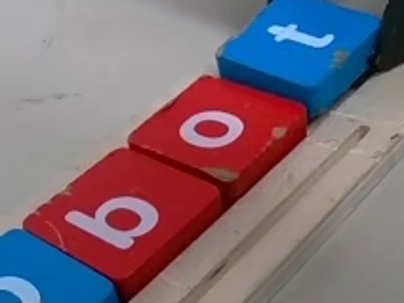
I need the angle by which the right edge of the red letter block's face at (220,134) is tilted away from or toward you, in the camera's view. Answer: 5° toward
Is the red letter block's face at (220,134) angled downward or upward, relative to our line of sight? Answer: up
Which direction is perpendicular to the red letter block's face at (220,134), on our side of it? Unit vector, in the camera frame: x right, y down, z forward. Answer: [-0.07, -0.78, -0.63]
